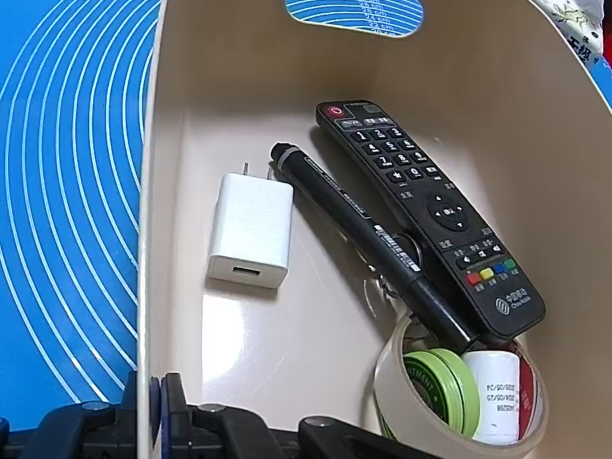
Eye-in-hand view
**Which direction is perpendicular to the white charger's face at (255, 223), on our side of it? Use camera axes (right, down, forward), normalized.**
x=0.26, y=-0.49, z=-0.83

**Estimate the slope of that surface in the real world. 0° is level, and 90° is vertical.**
1 deg

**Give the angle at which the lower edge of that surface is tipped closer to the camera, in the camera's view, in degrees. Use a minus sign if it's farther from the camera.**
31

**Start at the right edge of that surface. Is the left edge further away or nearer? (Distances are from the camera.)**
Nearer

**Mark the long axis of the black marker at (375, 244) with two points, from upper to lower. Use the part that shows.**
(275, 145) and (468, 349)

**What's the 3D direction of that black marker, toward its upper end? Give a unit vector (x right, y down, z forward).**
x=-0.62, y=-0.67, z=0.41

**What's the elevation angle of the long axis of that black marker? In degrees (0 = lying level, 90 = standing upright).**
9 deg

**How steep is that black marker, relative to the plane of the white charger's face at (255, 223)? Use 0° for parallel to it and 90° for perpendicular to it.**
10 deg

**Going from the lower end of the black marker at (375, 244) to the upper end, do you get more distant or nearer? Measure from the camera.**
More distant

